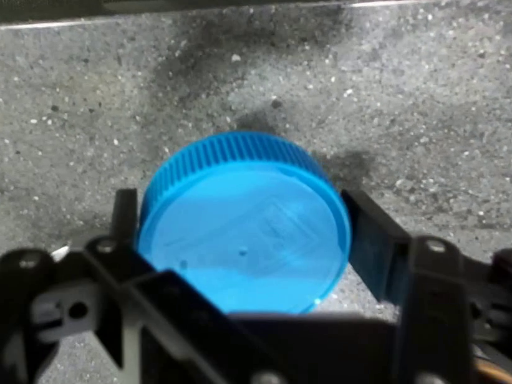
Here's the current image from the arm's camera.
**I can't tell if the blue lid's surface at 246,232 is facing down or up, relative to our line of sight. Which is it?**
Down

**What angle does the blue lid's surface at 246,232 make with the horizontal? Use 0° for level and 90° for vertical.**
8°

